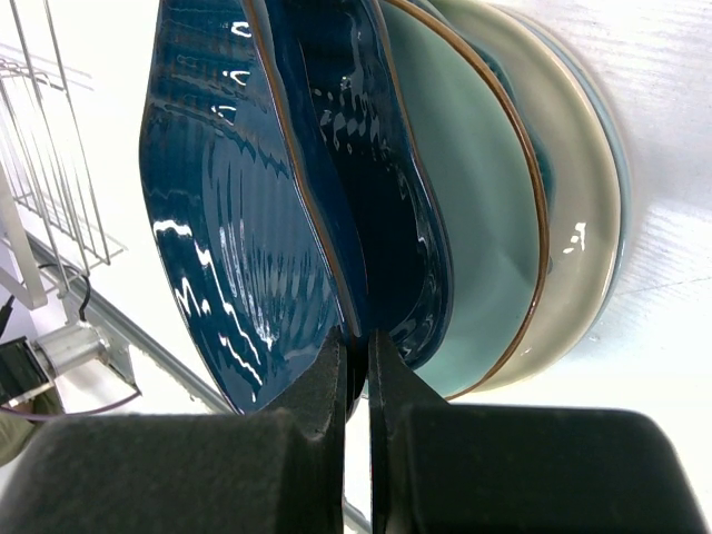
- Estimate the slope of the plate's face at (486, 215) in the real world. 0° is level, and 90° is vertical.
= 7°.
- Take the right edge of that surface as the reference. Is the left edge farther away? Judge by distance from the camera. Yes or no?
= Yes.
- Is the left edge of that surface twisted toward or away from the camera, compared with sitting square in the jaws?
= Away.
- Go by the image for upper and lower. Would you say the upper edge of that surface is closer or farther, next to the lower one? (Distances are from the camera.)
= Closer.
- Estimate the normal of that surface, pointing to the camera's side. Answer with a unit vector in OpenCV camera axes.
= [-0.68, 0.35, -0.64]
